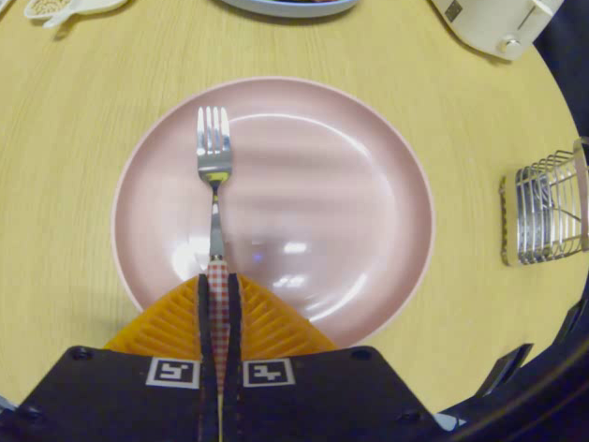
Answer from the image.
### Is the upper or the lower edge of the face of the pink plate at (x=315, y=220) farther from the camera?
upper

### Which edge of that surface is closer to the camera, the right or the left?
left

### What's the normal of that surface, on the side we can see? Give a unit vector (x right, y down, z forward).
x=0.20, y=-0.18, z=-0.96

